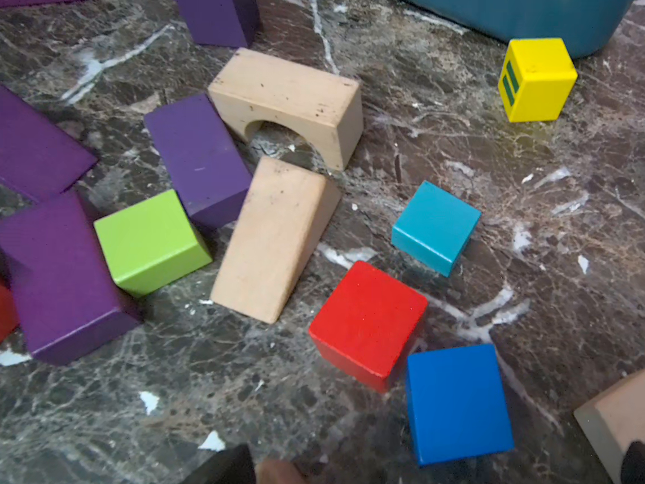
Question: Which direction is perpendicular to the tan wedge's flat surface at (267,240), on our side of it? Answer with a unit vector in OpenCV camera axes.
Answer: [-0.36, -0.16, -0.92]

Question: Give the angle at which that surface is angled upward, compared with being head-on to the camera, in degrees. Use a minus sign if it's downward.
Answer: 11

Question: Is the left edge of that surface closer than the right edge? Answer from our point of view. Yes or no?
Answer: No

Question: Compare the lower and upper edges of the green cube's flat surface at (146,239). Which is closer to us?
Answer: The lower edge

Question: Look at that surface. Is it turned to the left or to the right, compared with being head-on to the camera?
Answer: To the left

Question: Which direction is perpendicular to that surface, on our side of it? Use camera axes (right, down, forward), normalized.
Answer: [-0.17, -0.46, -0.87]

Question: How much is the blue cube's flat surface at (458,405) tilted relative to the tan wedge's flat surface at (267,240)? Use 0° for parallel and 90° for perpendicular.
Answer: 22 degrees

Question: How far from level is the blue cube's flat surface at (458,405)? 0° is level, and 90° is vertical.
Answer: 0 degrees

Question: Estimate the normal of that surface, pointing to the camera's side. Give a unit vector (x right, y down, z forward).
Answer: [-0.15, -0.48, -0.86]

